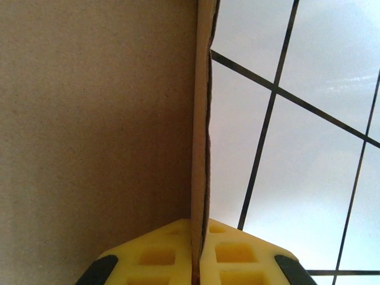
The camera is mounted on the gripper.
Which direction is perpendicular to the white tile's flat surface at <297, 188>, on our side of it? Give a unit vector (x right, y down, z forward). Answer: (0.46, 0.06, -0.88)
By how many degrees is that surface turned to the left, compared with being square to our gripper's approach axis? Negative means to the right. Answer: -30
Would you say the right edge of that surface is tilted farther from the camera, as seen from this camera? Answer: yes
